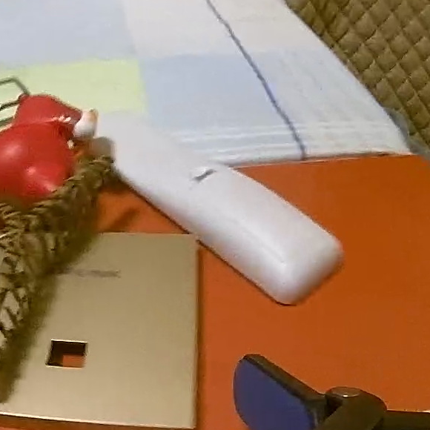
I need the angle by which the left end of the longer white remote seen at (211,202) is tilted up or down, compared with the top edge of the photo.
Up by 36°
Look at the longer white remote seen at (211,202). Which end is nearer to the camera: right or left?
The right end
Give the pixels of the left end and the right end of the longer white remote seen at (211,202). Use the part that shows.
(94,119) and (325,288)
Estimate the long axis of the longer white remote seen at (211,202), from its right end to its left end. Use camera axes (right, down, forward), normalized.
[-0.68, -0.51, 0.52]
